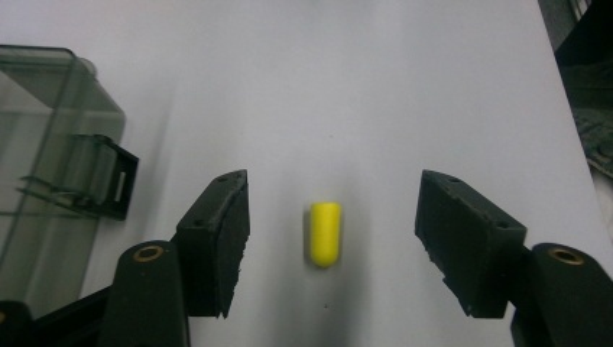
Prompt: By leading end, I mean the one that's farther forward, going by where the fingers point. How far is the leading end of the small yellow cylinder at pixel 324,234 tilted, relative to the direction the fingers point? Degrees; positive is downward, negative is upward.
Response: -60

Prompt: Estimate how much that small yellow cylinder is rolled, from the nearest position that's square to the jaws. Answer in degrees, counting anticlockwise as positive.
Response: -1

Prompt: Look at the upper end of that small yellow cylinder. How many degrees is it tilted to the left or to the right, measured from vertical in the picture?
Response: 0°

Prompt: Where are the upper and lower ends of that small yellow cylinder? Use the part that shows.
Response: 324,202 and 324,266

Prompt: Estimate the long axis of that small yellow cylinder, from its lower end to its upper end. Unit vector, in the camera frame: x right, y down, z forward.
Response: x=0.02, y=-0.98, z=0.22

